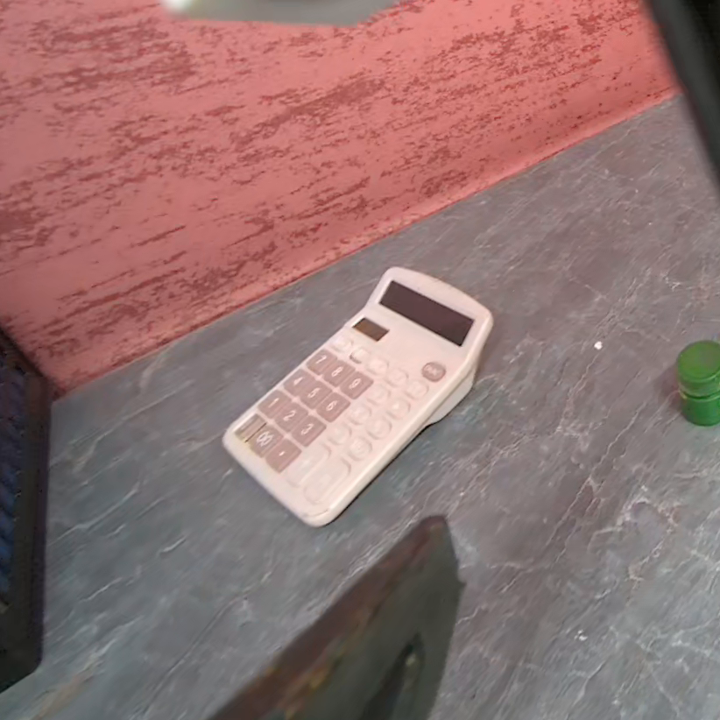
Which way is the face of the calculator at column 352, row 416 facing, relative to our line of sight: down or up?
Up.
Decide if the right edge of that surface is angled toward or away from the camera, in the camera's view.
Toward the camera.
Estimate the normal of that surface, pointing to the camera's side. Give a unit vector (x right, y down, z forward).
x=-0.49, y=-0.62, z=-0.61
